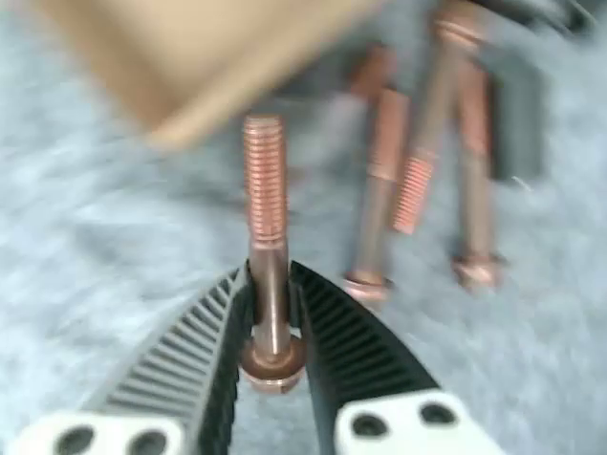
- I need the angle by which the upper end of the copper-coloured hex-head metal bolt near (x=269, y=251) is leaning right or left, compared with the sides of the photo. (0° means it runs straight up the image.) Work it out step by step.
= Ends: upper (x=262, y=115); lower (x=275, y=393)
Result: left by 3°
